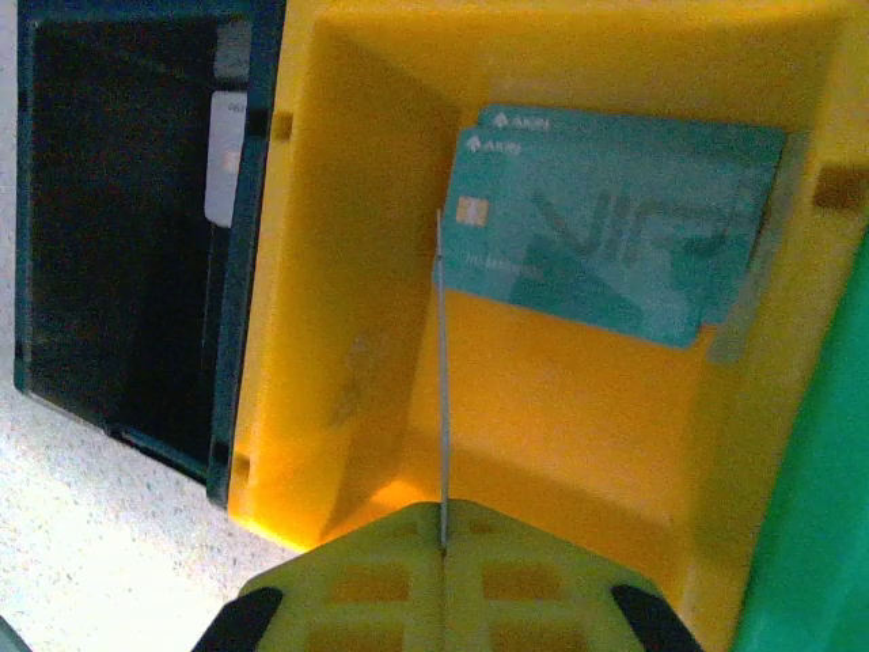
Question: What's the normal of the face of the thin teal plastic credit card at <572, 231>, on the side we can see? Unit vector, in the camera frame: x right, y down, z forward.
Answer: x=-0.47, y=0.12, z=-0.87

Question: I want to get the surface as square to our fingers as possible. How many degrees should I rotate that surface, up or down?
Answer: Turn it down by 18 deg

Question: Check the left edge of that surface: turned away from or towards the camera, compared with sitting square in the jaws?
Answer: Away from the camera

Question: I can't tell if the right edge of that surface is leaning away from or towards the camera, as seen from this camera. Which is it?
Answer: Towards the camera

